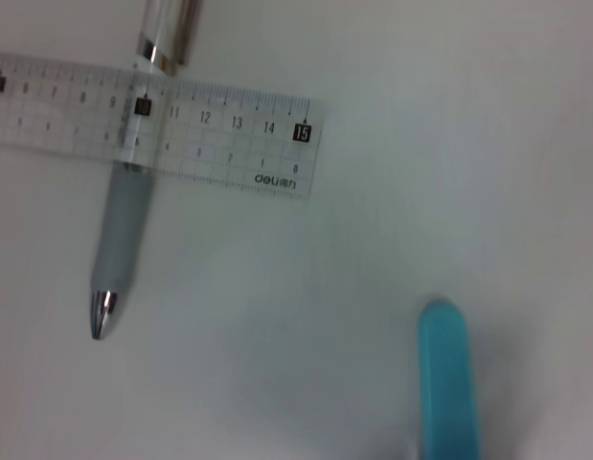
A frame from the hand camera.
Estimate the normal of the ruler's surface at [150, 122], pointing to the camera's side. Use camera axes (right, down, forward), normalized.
[-0.21, -0.04, -0.98]
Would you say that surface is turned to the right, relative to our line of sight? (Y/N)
N
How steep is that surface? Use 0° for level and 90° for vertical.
8 deg
